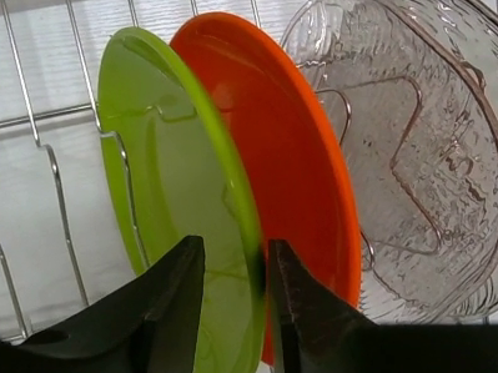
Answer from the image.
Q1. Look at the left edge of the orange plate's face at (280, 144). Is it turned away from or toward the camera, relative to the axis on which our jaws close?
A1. away

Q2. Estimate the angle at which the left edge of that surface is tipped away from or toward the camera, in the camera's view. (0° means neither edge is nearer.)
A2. 51° away

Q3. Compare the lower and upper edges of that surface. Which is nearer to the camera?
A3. upper

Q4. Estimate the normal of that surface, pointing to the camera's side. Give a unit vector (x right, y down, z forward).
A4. x=-0.80, y=0.24, z=-0.55

